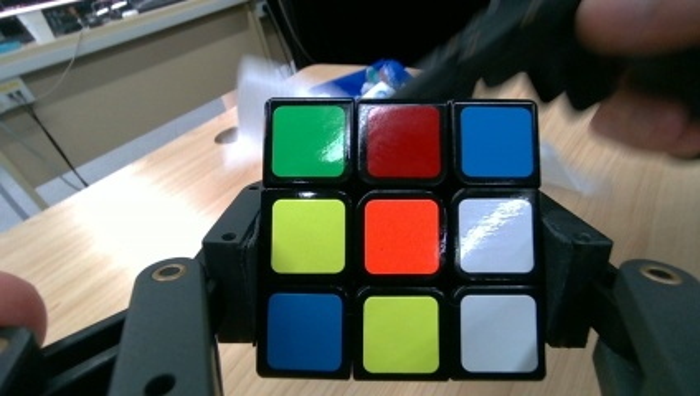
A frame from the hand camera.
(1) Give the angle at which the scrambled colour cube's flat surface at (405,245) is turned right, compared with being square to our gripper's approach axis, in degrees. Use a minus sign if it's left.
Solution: -2
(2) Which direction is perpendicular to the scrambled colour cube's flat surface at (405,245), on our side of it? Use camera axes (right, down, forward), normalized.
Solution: [-0.03, -0.12, -0.99]
